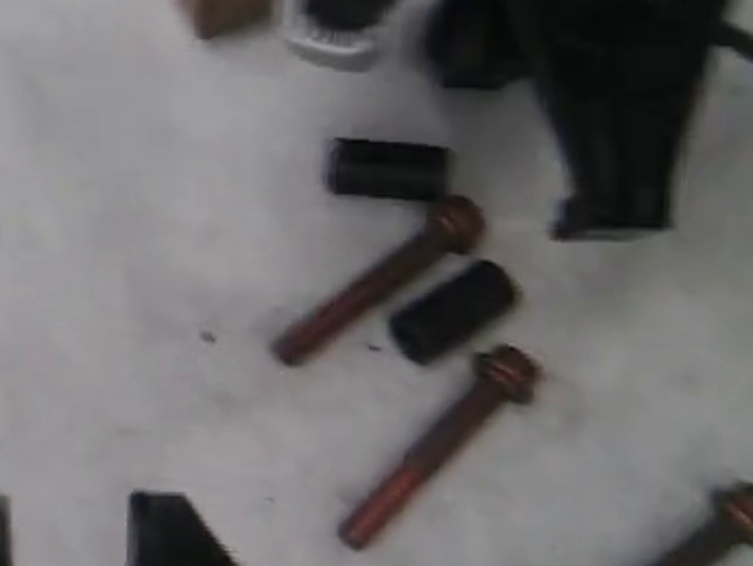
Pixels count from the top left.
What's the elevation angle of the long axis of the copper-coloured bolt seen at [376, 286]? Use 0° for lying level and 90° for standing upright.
2 deg
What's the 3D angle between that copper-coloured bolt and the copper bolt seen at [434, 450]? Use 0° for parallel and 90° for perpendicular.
8 deg
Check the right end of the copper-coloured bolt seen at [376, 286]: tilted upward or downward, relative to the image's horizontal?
Up
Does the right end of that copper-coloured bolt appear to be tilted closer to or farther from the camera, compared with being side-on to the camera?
Farther
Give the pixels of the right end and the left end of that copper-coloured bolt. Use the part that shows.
[479, 209] and [278, 358]
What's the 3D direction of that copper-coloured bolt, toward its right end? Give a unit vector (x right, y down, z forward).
[0.74, -0.58, 0.34]
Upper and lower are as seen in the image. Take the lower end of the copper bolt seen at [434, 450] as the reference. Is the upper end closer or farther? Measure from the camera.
Farther
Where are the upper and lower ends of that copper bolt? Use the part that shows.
[525, 354] and [346, 543]
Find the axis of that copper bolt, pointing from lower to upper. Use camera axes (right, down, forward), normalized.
[0.64, -0.68, 0.36]
